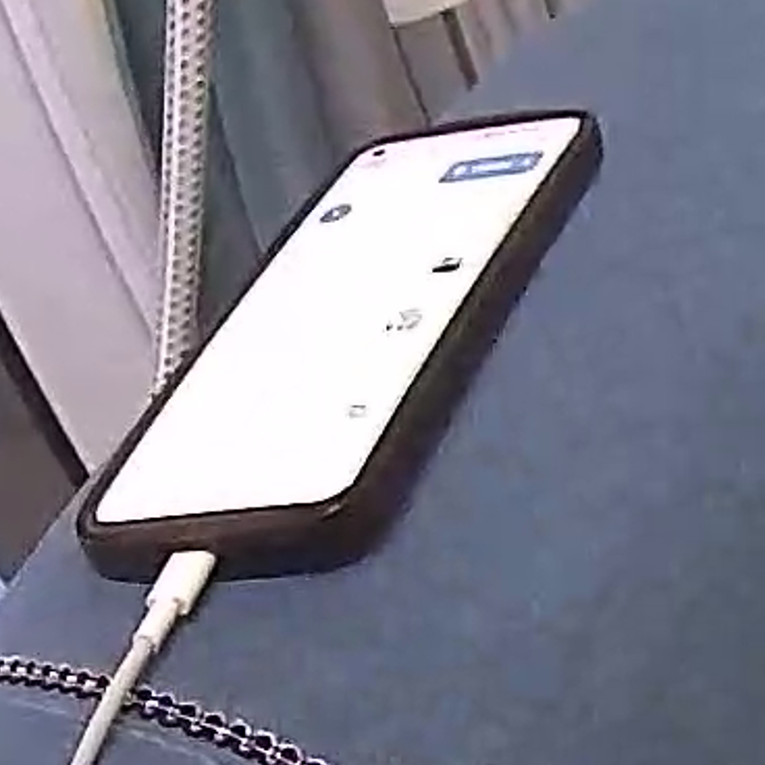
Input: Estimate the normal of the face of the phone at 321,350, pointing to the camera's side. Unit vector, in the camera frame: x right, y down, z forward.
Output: (-0.33, -0.80, -0.49)
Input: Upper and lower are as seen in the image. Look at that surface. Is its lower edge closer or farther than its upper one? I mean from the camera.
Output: closer
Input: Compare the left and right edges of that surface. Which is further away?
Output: left
